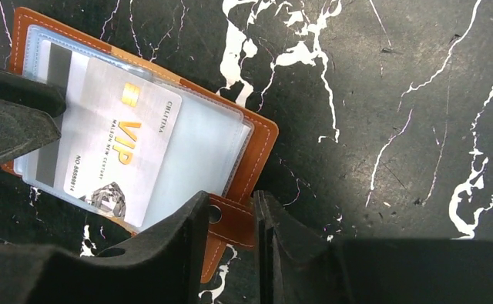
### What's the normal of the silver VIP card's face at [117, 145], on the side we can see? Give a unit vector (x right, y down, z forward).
x=-0.21, y=0.25, z=-0.95

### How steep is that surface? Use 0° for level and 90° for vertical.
0°

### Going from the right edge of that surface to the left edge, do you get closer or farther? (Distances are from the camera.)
farther

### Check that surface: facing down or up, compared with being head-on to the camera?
down

